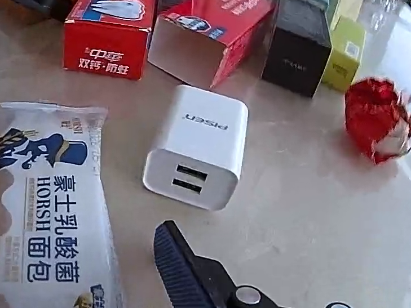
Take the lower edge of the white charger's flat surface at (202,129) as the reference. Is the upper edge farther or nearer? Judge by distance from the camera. farther
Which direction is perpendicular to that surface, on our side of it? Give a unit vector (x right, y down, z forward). (0.24, -0.64, -0.73)
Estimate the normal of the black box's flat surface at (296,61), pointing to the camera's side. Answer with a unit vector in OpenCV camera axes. (-0.27, 0.59, -0.76)
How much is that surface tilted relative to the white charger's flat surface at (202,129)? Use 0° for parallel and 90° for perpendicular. 83°
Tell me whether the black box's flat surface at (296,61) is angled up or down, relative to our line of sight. down
